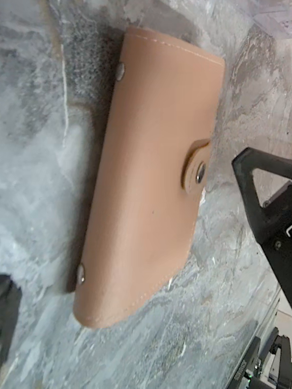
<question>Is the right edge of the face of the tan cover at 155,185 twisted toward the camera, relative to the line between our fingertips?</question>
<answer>nope</answer>
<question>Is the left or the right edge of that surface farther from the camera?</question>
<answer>the right edge</answer>
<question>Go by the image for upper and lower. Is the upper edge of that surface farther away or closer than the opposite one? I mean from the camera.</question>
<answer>closer</answer>
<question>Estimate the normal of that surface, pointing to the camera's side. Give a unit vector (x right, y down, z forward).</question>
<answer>x=0.77, y=0.36, z=-0.53</answer>
